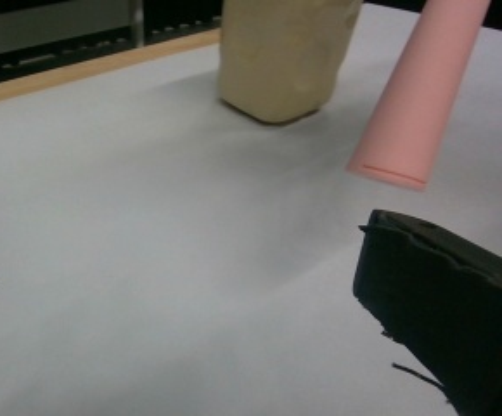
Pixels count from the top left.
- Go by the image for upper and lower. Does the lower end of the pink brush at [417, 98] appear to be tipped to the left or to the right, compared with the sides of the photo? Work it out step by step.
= Ends: lower [384, 180]; upper [460, 0]
Result: to the left
